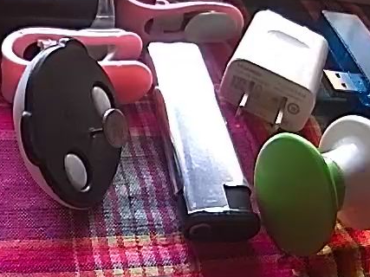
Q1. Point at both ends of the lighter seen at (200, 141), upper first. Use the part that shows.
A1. (171, 37) and (223, 246)

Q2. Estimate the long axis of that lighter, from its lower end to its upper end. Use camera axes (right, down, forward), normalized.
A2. (-0.17, -0.71, 0.68)

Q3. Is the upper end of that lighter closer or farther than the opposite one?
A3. Farther.

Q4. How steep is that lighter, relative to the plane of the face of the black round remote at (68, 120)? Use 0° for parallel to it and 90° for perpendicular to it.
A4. 17 degrees.

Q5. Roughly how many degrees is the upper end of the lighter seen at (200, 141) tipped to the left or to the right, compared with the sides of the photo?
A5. To the left by 14 degrees.

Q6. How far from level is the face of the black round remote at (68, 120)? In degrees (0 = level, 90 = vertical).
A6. 51 degrees.

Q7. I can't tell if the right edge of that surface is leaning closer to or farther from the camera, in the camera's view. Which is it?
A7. Farther from the camera.

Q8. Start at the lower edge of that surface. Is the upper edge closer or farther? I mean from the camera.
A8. Farther.

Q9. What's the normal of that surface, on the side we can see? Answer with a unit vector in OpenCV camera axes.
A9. (0.89, -0.19, -0.42)

